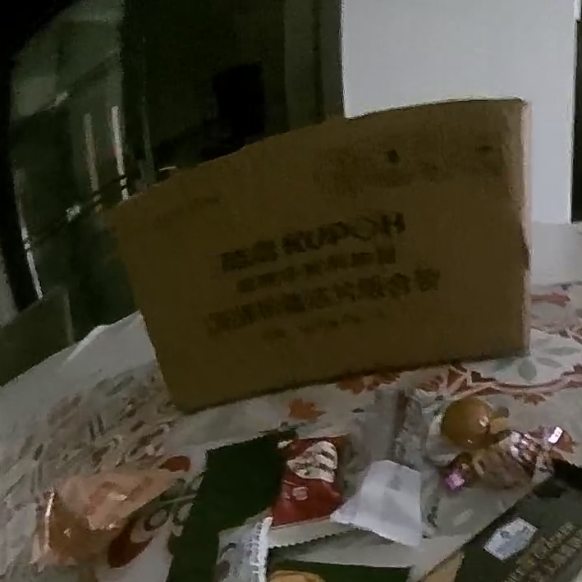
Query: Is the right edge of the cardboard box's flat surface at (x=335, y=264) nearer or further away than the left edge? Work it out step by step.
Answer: Normal (right, down, forward): [-0.28, 0.35, -0.90]
Result: Nearer.
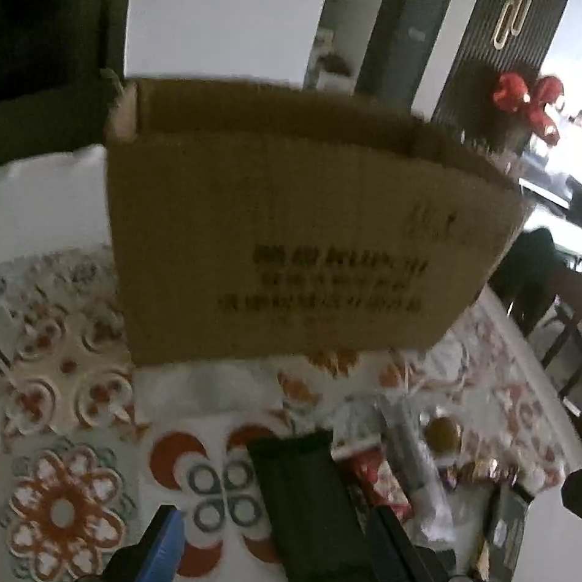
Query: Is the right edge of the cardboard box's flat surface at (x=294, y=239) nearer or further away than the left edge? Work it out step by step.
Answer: Normal (right, down, forward): [0.22, 0.70, -0.68]
Result: Further away.
